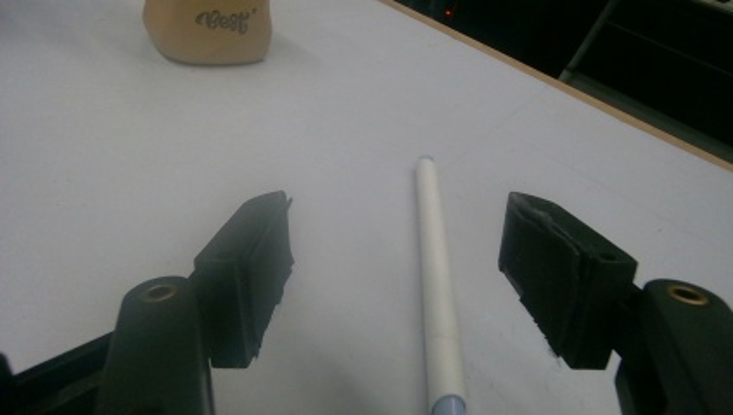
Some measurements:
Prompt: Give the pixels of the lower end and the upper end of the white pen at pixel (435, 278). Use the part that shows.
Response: (448, 414) and (423, 158)

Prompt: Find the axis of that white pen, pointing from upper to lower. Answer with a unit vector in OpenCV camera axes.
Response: (-0.06, 0.67, -0.74)

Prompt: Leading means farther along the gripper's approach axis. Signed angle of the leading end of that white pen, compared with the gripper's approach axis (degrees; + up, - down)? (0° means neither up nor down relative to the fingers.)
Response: 24

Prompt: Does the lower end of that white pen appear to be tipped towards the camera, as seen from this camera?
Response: Yep.

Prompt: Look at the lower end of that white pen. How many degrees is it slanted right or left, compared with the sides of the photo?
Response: 6° right.

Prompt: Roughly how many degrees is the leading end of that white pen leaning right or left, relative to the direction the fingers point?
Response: 4° right.

